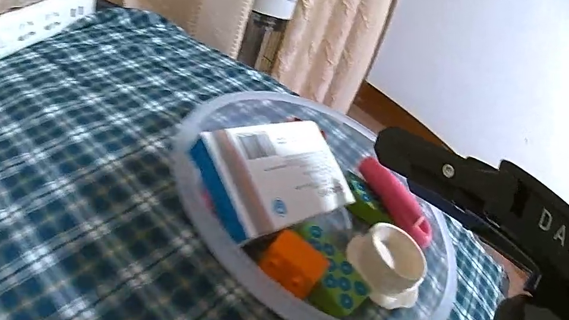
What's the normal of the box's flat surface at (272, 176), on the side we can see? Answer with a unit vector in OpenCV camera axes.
(0.59, -0.49, -0.64)
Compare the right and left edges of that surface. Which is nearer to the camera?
The left edge.
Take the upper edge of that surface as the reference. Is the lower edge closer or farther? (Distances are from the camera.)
Closer.
